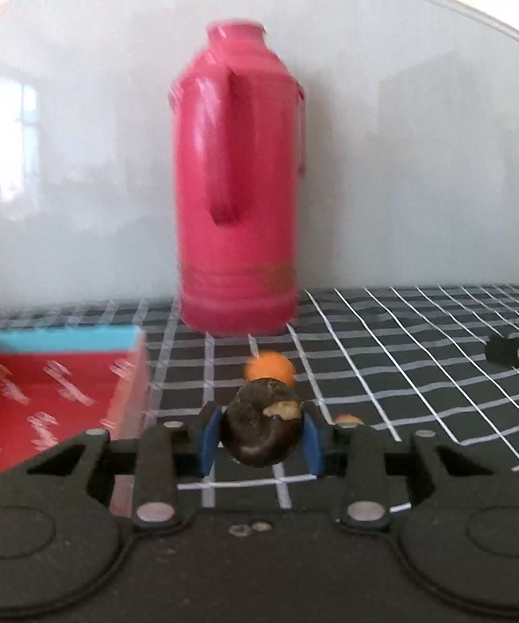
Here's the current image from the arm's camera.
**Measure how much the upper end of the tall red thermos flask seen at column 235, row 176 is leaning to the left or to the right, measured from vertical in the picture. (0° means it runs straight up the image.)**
Right by 1°

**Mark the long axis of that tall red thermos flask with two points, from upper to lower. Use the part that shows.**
column 240, row 21 and column 234, row 334

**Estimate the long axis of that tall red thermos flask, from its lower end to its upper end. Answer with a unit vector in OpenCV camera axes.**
x=0.03, y=-0.91, z=-0.42

